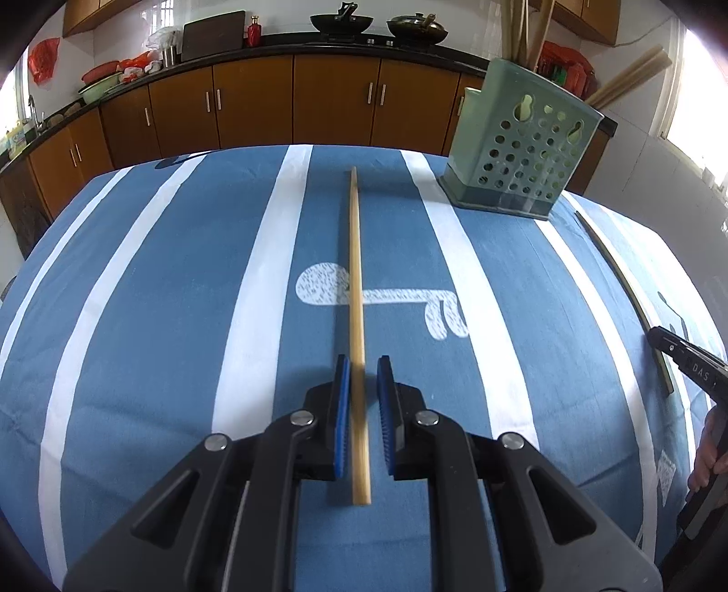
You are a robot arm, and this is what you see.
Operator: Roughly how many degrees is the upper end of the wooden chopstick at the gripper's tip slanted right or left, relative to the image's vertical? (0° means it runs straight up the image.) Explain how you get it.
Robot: Ends: upper [353, 167]; lower [361, 505]
Result: 1° left
